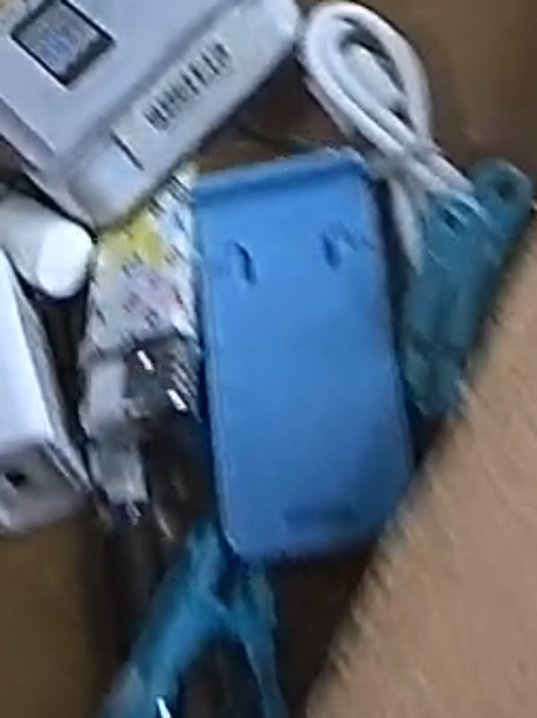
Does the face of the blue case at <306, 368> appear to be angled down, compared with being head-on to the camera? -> No
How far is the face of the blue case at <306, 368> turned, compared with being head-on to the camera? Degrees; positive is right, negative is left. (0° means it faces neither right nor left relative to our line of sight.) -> -8
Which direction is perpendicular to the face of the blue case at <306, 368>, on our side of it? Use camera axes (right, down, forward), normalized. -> x=-0.16, y=-0.26, z=-0.95
